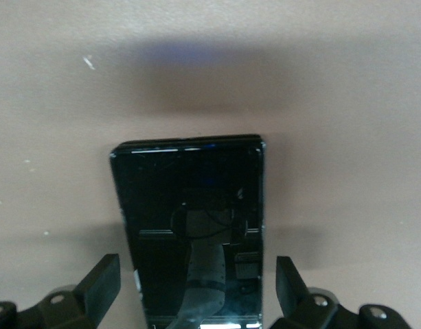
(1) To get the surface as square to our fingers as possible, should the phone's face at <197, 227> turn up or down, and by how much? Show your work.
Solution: Normal (right, down, forward): [-0.02, 0.35, -0.94]
Fingers: [0.02, -0.11, 0.99]
Result: Turn it up by 14°.
